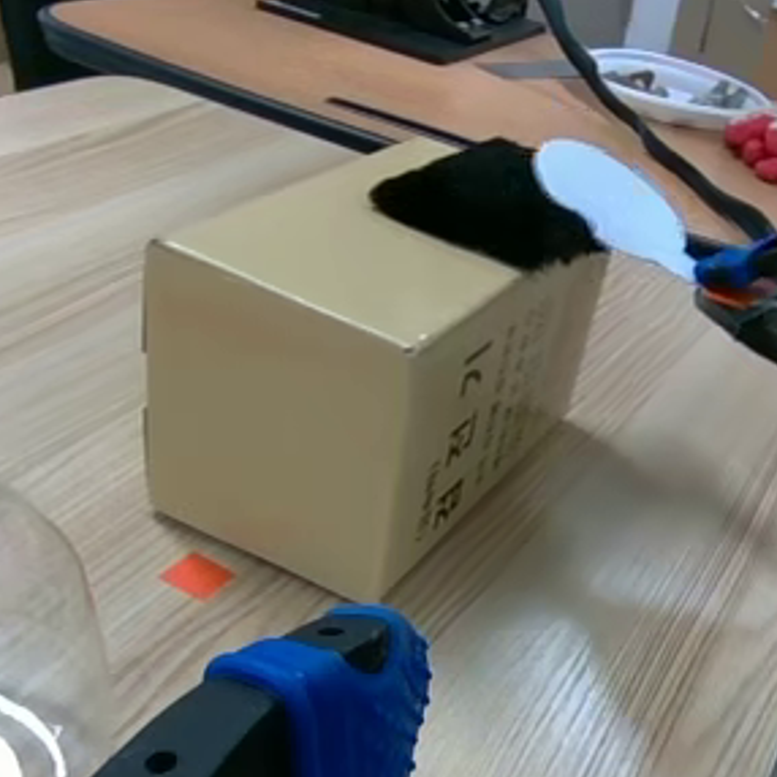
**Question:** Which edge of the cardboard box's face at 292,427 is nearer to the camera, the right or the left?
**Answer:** right

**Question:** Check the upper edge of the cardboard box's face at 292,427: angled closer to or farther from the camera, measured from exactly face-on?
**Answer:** closer

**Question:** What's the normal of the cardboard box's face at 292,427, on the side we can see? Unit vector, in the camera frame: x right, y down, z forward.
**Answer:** x=-0.50, y=0.36, z=-0.79

